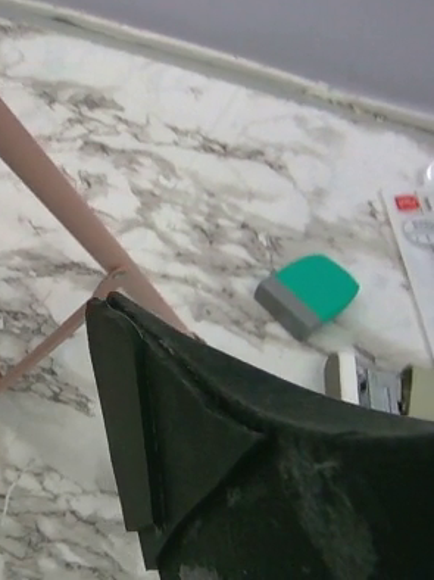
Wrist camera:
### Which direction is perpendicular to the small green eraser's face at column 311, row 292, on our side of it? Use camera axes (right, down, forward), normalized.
(0.19, -0.49, -0.85)

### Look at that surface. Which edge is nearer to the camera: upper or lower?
Lower

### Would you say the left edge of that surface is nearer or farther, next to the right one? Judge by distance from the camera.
Nearer

